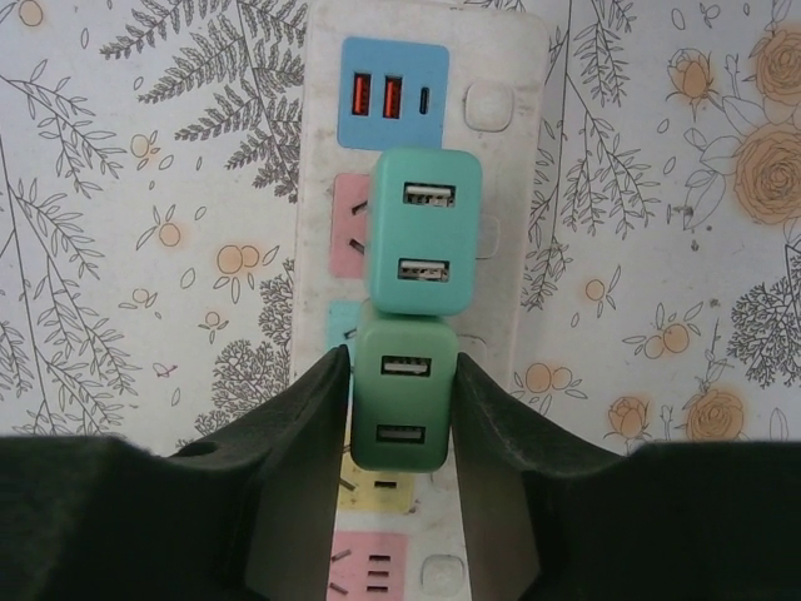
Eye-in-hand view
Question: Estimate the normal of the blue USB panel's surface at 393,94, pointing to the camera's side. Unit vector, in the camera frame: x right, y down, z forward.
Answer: x=0.06, y=0.15, z=-0.99

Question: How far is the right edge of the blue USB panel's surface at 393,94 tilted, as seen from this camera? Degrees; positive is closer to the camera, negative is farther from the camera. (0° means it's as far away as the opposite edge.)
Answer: -3

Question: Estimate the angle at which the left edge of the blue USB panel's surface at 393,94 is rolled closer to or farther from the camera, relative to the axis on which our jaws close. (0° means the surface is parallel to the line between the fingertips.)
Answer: 4 degrees closer

